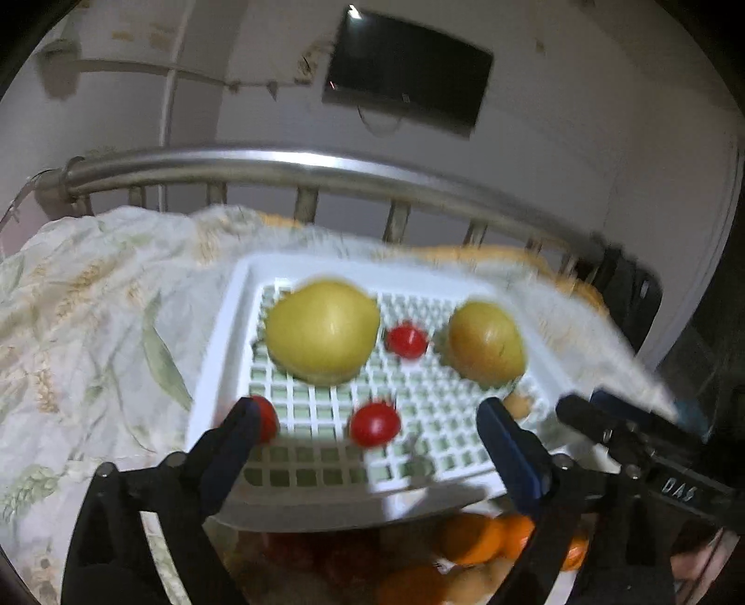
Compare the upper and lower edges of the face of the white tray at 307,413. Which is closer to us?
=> Lower.
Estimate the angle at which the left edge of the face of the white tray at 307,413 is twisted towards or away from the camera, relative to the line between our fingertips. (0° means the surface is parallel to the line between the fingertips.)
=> 13 deg towards.
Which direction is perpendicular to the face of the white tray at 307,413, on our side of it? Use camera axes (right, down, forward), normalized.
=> (0.24, -0.80, -0.55)
